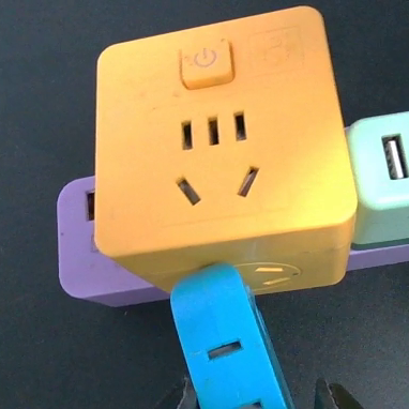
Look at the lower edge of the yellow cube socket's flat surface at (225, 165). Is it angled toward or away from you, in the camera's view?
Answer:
Toward
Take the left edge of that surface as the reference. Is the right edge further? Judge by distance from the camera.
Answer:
No
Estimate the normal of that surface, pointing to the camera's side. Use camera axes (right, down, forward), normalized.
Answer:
x=-0.27, y=-0.33, z=-0.90
